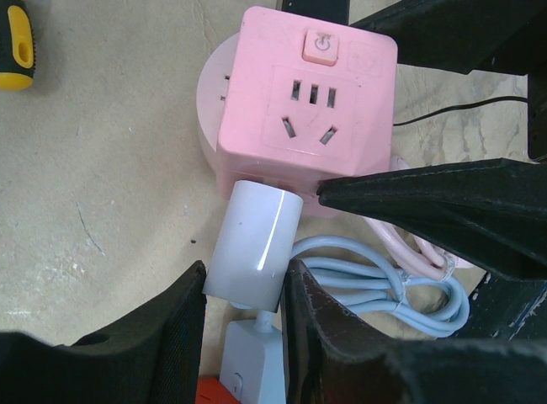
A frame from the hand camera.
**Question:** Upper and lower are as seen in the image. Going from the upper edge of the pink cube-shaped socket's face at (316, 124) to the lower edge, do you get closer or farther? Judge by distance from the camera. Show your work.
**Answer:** Normal (right, down, forward): [0.18, -0.20, -0.96]
Result: Closer

